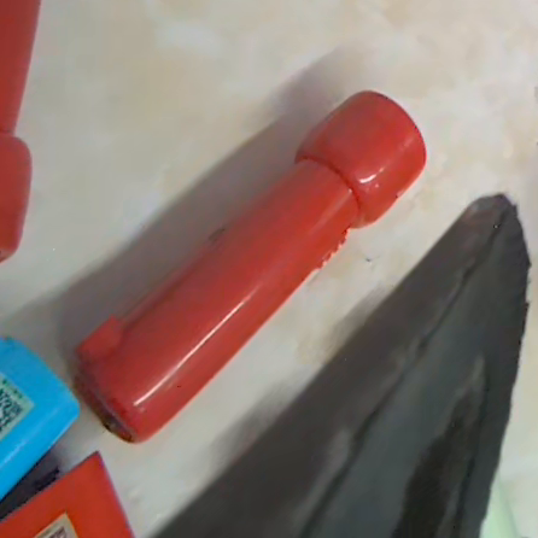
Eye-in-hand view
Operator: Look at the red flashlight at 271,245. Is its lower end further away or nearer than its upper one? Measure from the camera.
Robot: nearer
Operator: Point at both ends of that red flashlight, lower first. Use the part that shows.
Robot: 104,423 and 401,107
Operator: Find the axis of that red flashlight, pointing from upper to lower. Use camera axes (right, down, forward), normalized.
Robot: (-0.65, 0.69, -0.32)
